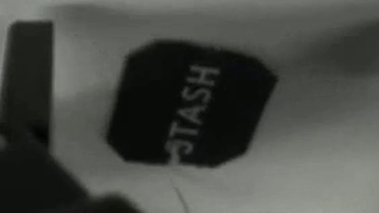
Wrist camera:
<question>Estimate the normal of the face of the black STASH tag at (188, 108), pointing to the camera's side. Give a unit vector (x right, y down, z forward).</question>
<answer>x=0.09, y=0.74, z=-0.66</answer>
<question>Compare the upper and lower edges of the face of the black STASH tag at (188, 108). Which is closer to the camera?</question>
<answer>upper</answer>
